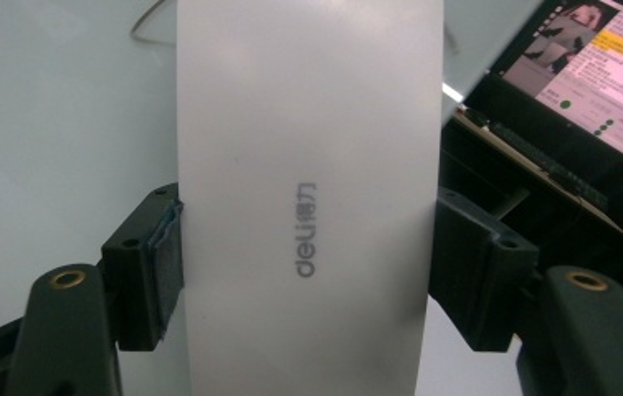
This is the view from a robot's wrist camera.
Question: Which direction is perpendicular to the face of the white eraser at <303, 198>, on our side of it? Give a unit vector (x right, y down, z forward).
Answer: [0.09, 0.06, -0.99]

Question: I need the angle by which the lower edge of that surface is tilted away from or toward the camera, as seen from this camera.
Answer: Away by 3°.

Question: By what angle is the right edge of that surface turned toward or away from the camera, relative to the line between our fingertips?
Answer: Toward by 1°.

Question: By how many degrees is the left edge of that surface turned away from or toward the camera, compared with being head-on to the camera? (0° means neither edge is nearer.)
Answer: Toward by 4°.

